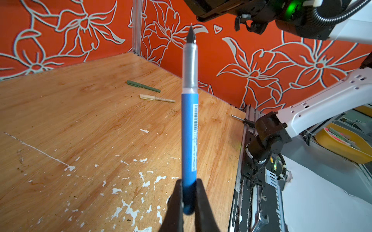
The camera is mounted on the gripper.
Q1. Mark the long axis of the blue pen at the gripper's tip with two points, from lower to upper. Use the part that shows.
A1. <188, 214> and <191, 26>

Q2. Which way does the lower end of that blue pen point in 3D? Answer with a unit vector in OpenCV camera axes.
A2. x=-0.01, y=0.99, z=0.13

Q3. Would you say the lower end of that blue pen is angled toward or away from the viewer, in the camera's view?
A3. away

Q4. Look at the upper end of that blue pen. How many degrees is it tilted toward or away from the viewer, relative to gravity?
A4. 31° away

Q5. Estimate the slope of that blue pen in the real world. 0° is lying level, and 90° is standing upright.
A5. 53°

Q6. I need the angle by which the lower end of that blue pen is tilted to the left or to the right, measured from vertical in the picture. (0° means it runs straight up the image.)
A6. 1° left

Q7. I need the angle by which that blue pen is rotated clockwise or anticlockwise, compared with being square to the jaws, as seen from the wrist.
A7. 1° clockwise

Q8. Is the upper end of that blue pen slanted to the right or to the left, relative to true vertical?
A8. left

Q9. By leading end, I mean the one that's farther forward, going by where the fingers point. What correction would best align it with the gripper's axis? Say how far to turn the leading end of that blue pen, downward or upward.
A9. turn it 69° down

